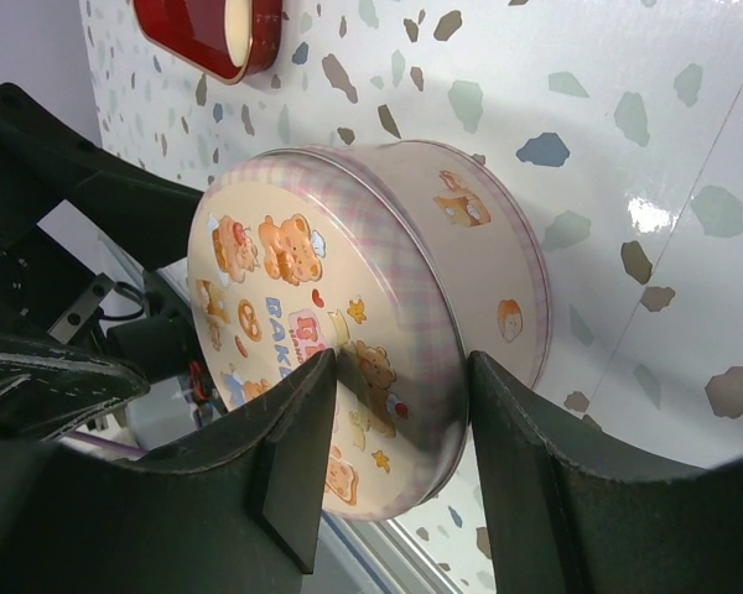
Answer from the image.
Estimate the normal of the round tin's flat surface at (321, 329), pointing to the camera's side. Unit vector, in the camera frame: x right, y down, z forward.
x=-0.68, y=0.29, z=-0.67
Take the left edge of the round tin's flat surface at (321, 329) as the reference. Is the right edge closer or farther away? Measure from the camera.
Closer.
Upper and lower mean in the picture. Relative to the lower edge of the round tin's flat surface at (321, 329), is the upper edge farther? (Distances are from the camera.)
No.
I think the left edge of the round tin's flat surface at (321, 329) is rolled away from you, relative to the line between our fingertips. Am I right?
Yes.
